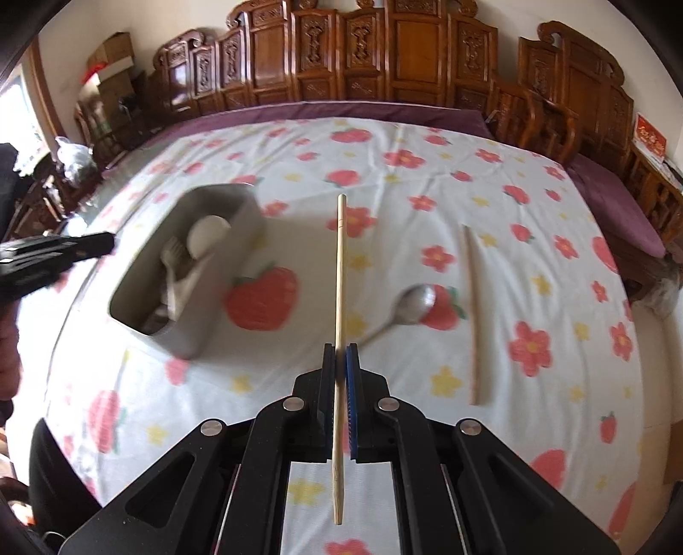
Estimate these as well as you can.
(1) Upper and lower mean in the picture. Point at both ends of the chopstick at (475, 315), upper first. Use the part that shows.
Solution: (466, 225) and (473, 405)
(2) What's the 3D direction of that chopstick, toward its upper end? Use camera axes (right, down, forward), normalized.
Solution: x=0.22, y=-0.79, z=0.57
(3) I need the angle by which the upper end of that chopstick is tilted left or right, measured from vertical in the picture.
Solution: left by 2 degrees
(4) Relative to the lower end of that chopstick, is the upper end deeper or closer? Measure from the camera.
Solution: deeper
